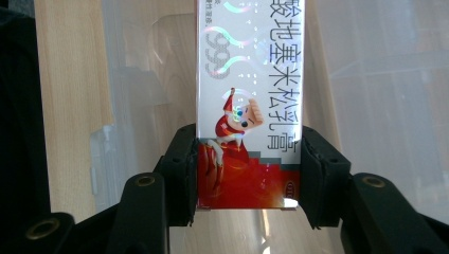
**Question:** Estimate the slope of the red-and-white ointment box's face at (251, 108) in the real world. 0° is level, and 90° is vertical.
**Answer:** 11 deg

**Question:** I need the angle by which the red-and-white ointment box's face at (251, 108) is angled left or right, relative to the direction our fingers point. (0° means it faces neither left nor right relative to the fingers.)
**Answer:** 1 deg left

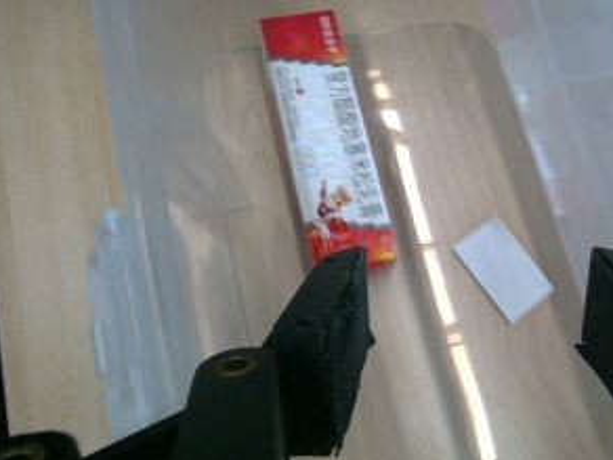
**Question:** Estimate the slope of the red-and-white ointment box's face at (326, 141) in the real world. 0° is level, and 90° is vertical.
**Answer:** 3 deg

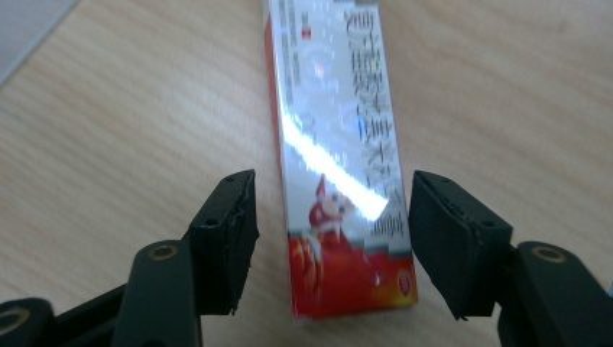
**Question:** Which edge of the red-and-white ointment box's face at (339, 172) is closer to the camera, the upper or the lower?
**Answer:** the lower edge

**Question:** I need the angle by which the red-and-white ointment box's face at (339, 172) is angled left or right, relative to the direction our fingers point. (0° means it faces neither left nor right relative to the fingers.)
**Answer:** 3 deg right

